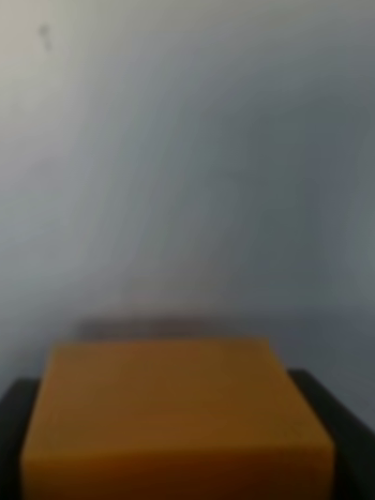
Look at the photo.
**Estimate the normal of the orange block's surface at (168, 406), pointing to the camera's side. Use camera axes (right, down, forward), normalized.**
x=0.03, y=-0.94, z=-0.33

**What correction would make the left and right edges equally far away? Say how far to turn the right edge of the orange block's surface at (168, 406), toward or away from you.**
Turn it 2° toward me

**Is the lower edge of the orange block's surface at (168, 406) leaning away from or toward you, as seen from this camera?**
Toward me

